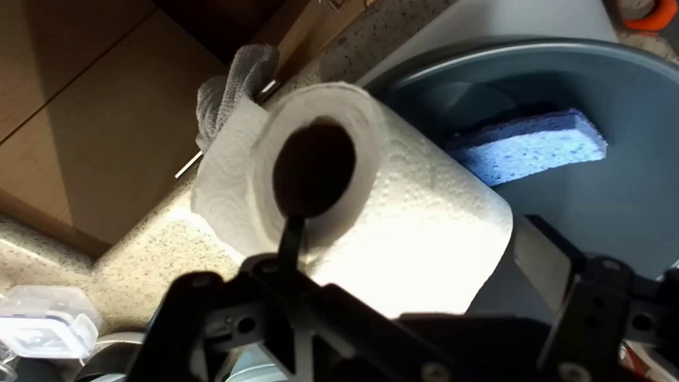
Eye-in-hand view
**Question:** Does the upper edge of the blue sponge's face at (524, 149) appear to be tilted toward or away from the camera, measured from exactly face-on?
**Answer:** toward

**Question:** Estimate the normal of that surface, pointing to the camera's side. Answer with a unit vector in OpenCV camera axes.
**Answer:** [-0.29, 0.83, -0.48]

